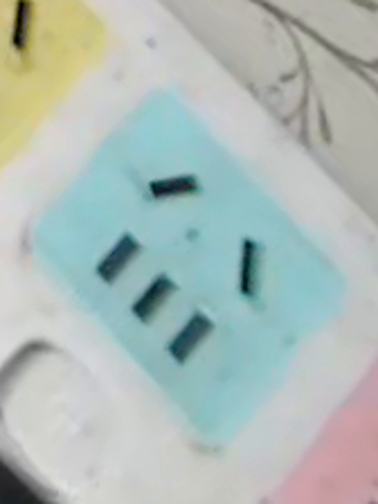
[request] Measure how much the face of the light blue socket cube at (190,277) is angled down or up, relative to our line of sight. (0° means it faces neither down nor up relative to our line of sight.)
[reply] up by 2°
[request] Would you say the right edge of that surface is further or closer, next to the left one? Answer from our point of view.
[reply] further
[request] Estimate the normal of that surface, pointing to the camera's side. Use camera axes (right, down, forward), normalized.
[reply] (0.55, -0.04, -0.84)
